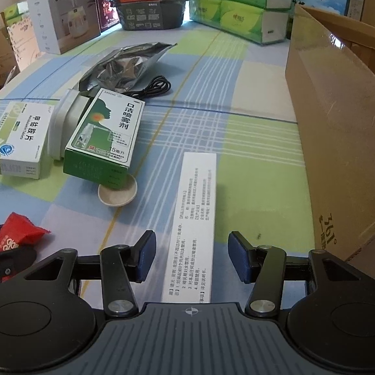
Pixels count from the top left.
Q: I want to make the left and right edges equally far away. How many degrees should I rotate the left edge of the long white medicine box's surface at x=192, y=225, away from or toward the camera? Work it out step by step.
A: Normal (right, down, forward): (-0.03, -0.62, -0.78)
Result: turn it 1 degree toward the camera
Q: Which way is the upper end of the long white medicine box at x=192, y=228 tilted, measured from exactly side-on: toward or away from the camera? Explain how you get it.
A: Ends: upper x=197, y=151; lower x=187, y=304
Axis, lower to upper (right, down, forward): (0.07, -0.78, 0.62)
Result: away
